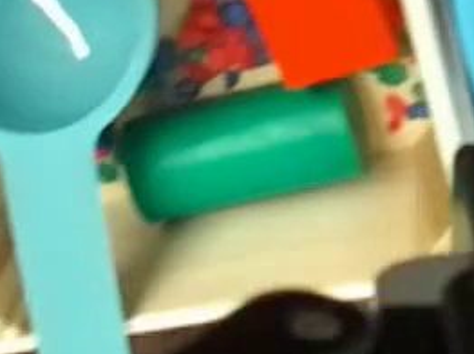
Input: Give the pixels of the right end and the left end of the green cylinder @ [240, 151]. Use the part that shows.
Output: [358, 127] and [120, 176]
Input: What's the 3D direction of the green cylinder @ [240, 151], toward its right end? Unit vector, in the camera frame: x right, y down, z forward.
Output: x=0.94, y=-0.19, z=-0.28
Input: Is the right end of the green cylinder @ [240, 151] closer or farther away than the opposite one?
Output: closer
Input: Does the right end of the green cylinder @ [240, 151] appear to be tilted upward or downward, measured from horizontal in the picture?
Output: up
